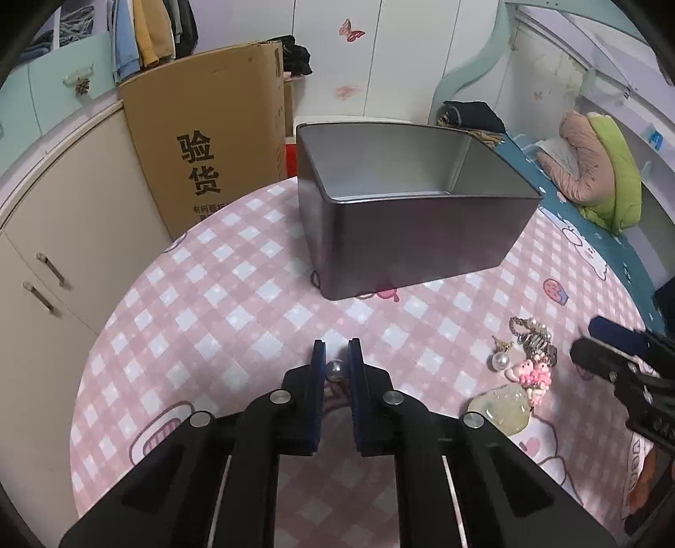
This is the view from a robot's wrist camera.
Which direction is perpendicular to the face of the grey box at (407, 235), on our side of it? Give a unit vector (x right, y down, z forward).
x=0.24, y=0.77, z=-0.58

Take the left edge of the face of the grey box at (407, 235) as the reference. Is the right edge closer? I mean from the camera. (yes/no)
No

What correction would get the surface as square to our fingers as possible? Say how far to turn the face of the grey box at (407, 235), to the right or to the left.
Turn it 18° to the left

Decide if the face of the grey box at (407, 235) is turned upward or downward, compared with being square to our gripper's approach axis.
Downward

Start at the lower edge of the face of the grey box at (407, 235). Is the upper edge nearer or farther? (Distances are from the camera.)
Nearer

